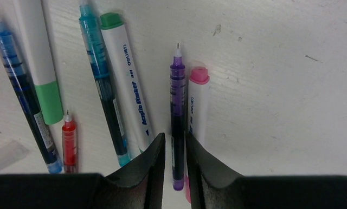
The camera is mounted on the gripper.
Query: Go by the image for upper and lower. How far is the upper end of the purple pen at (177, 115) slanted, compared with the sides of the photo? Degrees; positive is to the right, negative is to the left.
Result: 0
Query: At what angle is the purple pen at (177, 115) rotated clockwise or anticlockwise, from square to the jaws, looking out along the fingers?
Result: 0°
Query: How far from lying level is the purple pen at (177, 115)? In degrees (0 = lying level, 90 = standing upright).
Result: 2°
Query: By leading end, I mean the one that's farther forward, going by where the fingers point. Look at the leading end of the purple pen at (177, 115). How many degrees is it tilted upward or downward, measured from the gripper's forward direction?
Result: 68° upward
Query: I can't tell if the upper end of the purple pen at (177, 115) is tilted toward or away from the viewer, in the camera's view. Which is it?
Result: toward the viewer
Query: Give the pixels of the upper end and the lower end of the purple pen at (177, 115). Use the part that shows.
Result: (177, 43) and (178, 190)
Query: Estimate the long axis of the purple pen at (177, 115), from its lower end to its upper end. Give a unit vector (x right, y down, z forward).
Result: [-0.01, -0.88, -0.48]
